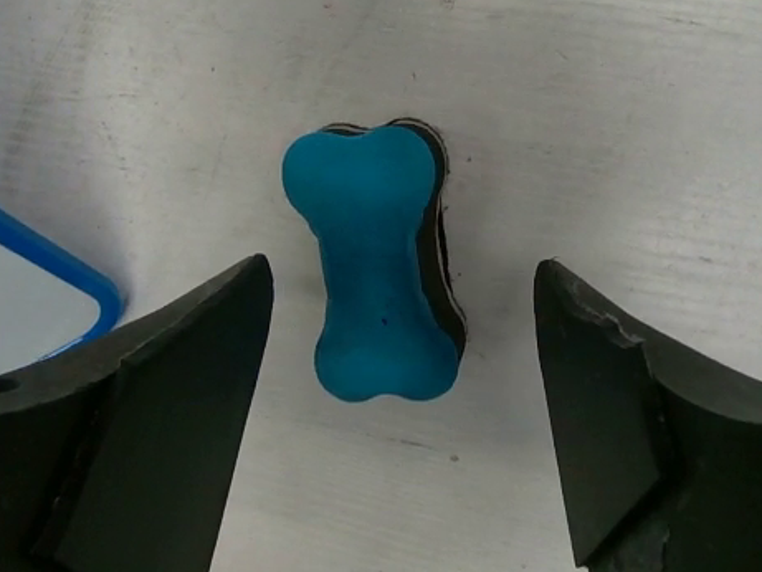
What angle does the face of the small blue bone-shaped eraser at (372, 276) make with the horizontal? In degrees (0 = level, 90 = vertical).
1°.
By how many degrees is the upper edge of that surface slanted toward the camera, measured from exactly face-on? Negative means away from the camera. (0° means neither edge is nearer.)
20
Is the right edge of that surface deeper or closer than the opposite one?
Closer.
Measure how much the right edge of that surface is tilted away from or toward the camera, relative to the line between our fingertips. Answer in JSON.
{"direction": "toward", "degrees": 8}
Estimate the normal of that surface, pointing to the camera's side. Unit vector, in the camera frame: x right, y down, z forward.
[-0.21, 0.35, -0.91]
